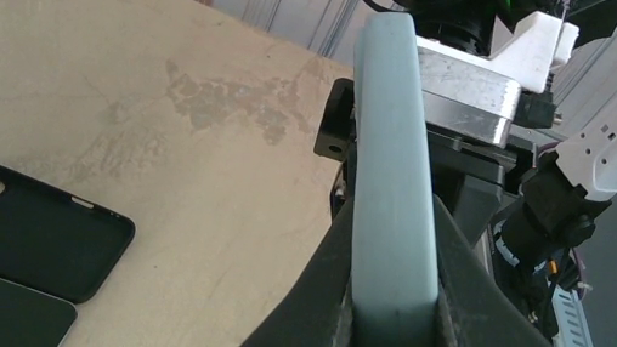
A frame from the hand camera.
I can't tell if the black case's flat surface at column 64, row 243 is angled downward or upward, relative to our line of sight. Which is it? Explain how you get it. Normal (right, down, forward): x=0.35, y=-0.62, z=-0.70
Result: Upward
